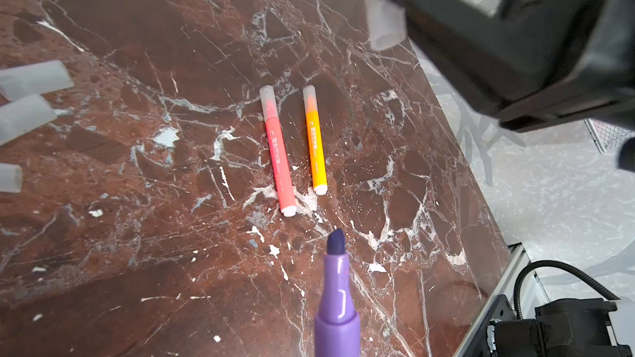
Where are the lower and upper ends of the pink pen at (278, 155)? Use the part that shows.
(289, 216) and (265, 85)

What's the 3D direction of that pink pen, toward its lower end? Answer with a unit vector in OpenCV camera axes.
(0.20, 0.89, -0.41)

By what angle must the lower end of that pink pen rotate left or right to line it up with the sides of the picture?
Turn it left by 10°

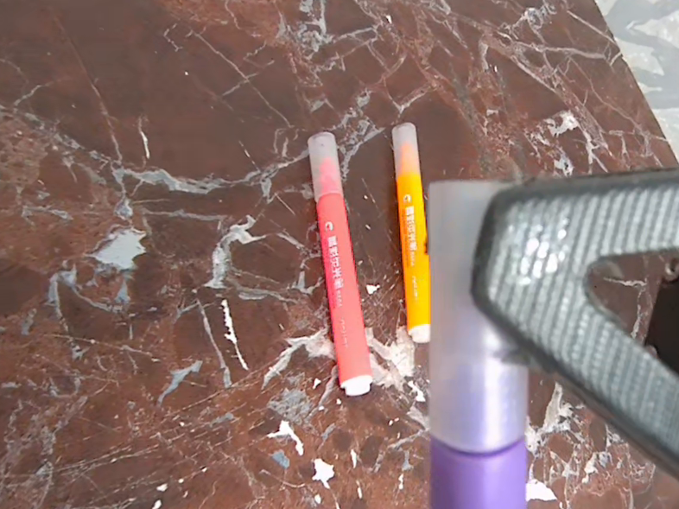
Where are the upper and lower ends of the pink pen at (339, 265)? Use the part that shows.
(319, 132) and (358, 395)

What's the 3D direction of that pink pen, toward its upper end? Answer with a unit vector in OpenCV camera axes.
(-0.14, -0.92, 0.38)

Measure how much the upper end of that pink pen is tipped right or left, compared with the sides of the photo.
Left by 8°

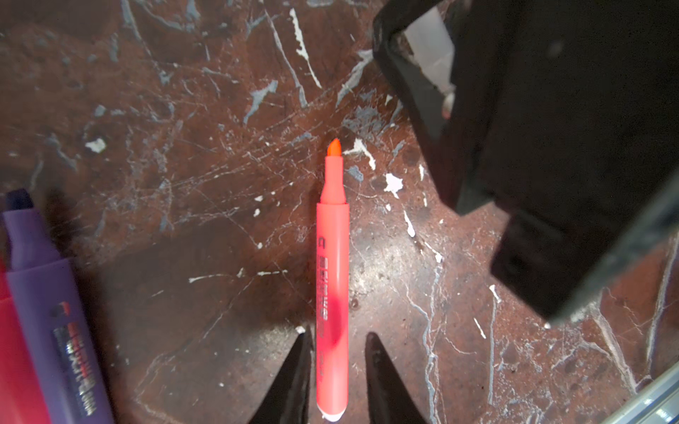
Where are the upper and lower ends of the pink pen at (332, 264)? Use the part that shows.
(332, 138) and (332, 421)

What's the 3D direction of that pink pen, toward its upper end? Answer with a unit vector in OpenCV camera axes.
(0.00, -1.00, -0.06)

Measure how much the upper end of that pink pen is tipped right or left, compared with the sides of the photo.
0°

